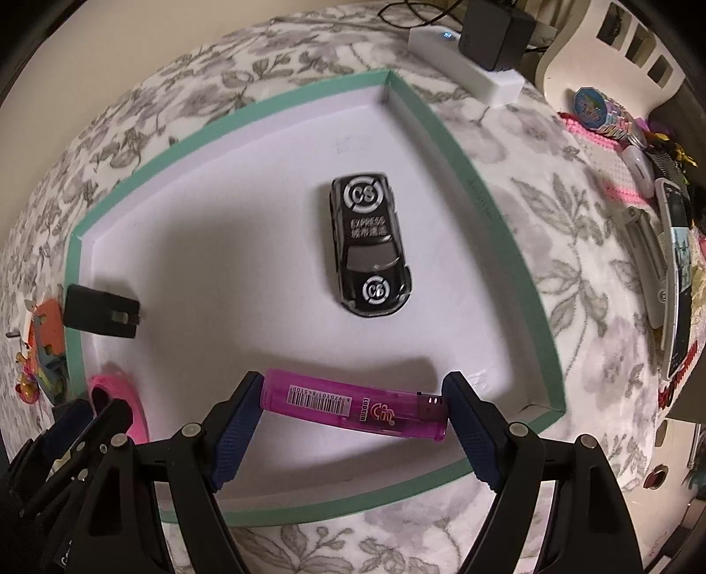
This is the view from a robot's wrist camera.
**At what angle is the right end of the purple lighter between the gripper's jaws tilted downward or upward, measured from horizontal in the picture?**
10 degrees down

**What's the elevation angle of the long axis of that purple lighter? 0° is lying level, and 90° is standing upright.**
2 degrees

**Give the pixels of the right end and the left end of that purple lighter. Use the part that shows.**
(x=448, y=420) and (x=261, y=387)

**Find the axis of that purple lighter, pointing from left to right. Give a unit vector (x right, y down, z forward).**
(0.98, 0.15, -0.11)

